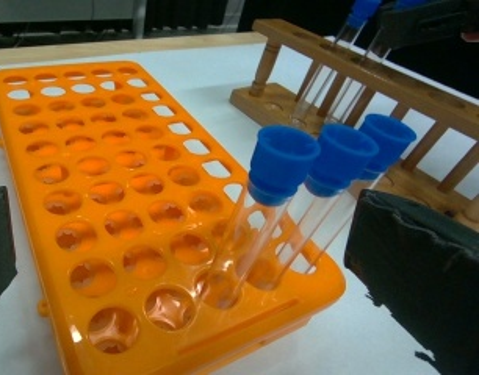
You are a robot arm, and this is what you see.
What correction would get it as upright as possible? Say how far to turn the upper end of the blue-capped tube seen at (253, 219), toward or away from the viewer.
turn it 3° away from the viewer
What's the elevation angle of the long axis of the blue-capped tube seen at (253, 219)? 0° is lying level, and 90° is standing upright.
87°
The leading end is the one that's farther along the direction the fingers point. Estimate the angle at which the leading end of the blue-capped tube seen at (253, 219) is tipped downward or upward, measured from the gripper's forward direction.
63° down
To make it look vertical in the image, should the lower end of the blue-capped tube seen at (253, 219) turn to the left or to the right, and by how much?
turn it 25° right
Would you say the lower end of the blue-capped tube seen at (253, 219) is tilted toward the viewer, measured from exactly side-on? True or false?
false
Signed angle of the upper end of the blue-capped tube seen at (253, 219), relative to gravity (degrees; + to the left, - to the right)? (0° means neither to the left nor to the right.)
0
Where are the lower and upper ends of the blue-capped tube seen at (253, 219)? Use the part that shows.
(212, 306) and (295, 129)
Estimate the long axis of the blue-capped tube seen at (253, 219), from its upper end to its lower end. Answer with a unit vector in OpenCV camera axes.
(-0.27, 0.71, 0.65)
